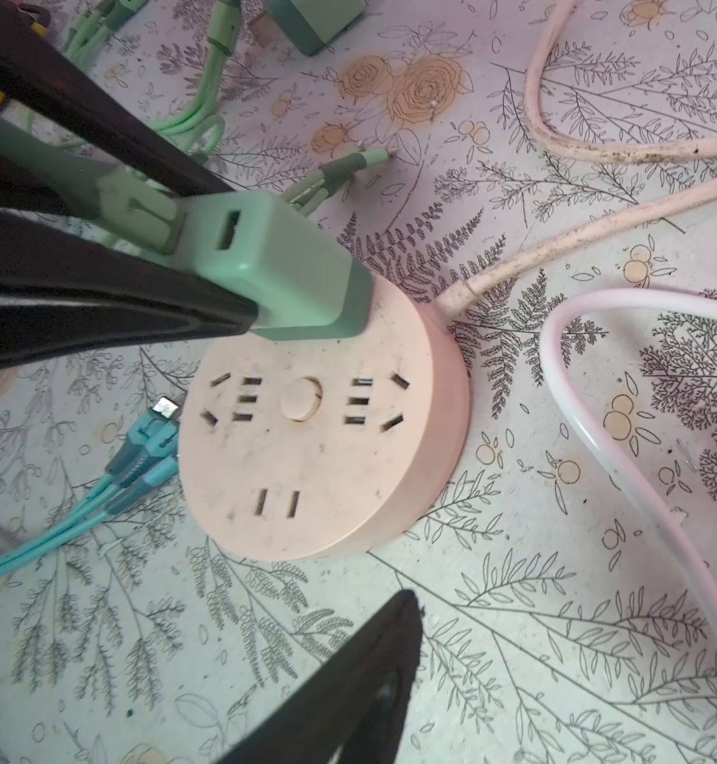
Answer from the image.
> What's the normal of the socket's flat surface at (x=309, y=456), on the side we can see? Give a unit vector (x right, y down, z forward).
(-0.60, -0.24, -0.76)
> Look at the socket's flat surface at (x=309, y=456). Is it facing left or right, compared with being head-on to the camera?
left
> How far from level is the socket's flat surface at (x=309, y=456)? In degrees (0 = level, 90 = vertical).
2 degrees
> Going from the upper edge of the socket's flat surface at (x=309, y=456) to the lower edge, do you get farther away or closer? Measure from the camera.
closer
